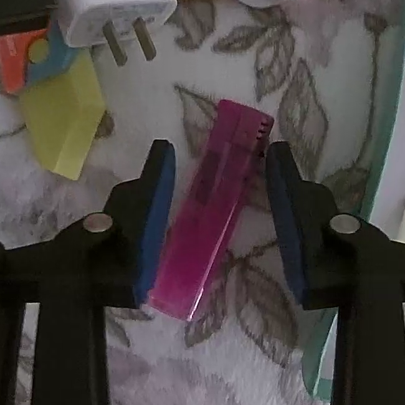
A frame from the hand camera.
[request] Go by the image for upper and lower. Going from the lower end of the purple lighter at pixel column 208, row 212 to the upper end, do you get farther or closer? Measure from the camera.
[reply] Closer
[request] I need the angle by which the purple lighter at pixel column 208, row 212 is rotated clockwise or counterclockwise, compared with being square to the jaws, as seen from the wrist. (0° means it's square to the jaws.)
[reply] CW by 23°
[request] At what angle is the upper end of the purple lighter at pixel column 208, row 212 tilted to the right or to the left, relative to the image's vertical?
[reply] Right by 22°
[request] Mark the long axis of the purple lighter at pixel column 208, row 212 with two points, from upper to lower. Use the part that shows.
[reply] column 248, row 107 and column 166, row 314
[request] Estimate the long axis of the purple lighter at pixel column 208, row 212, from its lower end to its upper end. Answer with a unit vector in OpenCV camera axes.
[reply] (0.35, -0.92, -0.15)
